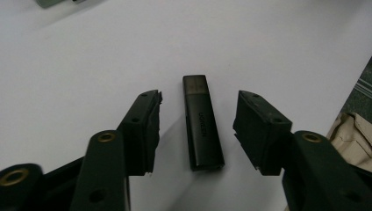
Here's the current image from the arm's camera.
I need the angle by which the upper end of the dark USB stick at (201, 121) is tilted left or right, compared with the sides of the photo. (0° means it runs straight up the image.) Left by 8 degrees.
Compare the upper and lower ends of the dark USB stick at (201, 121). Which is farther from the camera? Upper.
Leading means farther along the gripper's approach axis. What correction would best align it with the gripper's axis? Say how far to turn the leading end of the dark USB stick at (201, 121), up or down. Turn it down by 42 degrees.
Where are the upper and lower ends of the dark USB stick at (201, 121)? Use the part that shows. (194, 74) and (207, 169)
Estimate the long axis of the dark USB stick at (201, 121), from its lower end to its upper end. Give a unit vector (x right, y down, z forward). (-0.08, -0.86, 0.50)
